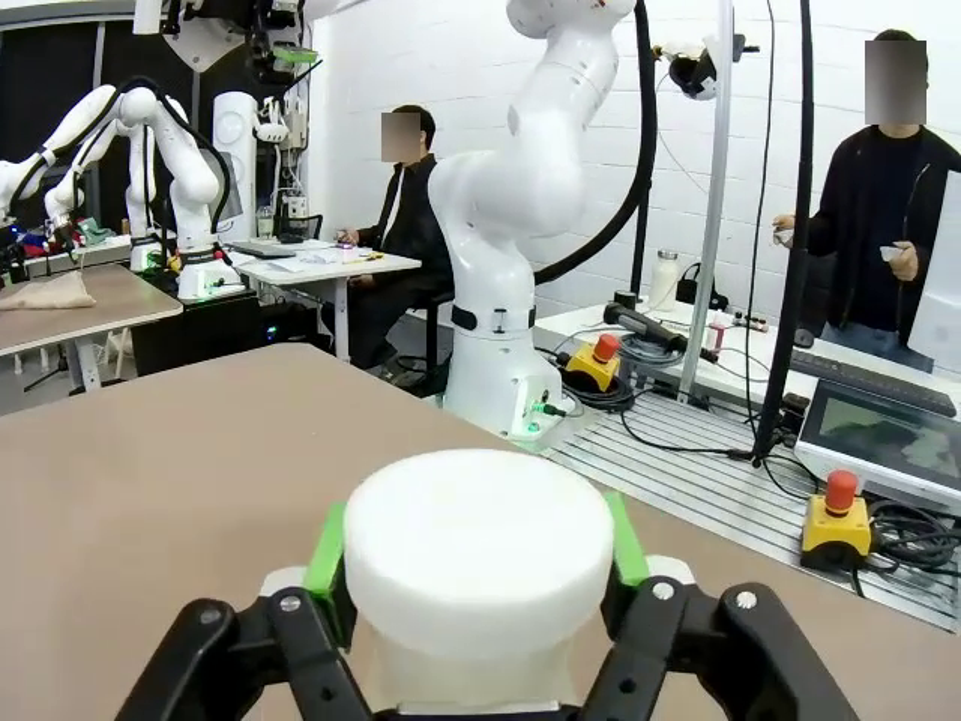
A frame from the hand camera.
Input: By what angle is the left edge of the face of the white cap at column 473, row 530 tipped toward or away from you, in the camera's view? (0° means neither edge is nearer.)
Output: away from me by 5°
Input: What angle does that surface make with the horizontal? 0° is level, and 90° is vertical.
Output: 5°
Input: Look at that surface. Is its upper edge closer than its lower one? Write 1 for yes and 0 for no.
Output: 0
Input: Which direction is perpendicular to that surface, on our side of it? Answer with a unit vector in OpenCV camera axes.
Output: x=-0.04, y=-0.94, z=-0.35
